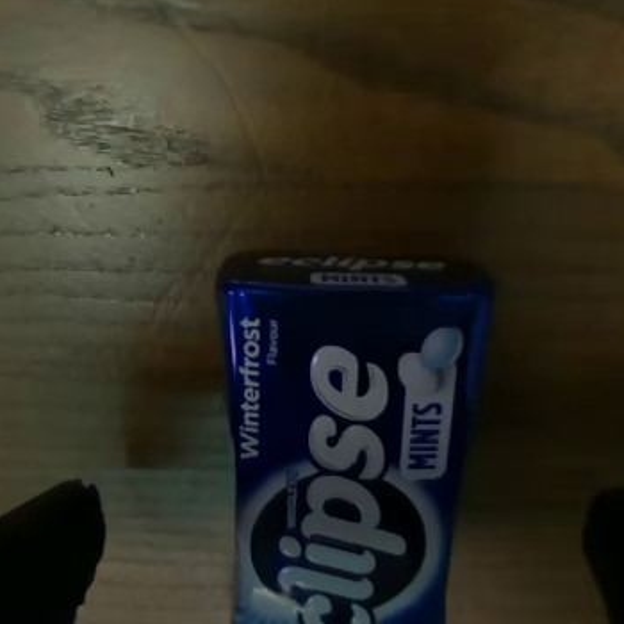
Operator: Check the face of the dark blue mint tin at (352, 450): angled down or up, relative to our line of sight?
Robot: Down
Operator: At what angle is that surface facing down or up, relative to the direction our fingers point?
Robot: Up by 14 degrees
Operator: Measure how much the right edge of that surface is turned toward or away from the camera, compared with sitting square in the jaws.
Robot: Away from the camera by 4 degrees
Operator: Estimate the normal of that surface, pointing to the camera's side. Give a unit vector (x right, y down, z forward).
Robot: [-0.01, 0.26, -0.97]
